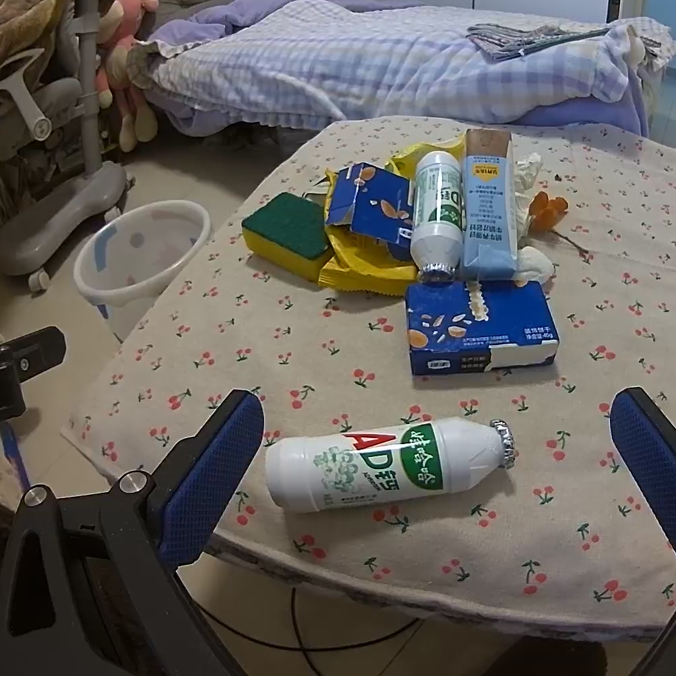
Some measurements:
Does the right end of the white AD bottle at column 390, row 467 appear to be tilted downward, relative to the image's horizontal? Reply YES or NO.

NO

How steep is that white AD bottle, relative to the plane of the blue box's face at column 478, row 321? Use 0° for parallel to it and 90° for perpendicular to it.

2°

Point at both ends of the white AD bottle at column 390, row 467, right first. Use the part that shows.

column 513, row 442 and column 265, row 482

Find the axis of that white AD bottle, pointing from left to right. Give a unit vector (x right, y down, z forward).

x=0.99, y=-0.14, z=-0.06

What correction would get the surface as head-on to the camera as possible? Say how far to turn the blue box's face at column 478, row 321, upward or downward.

turn it downward by 43°

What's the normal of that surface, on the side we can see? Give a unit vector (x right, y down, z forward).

x=-0.16, y=-0.65, z=-0.74

